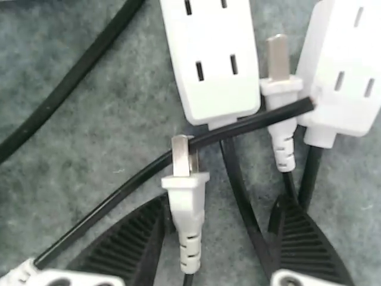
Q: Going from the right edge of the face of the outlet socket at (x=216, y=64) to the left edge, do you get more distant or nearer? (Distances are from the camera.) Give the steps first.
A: Normal (right, down, forward): [0.08, 0.21, -0.97]
Result: nearer
